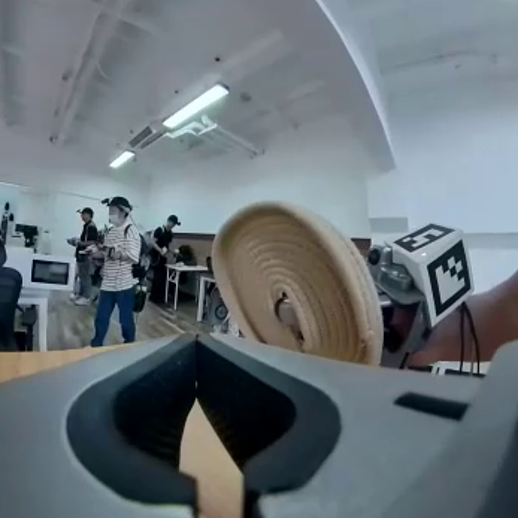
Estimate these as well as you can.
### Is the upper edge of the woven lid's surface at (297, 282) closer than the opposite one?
yes

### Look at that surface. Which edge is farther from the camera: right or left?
the left edge

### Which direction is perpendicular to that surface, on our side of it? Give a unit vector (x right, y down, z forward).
[-0.63, 0.39, -0.67]

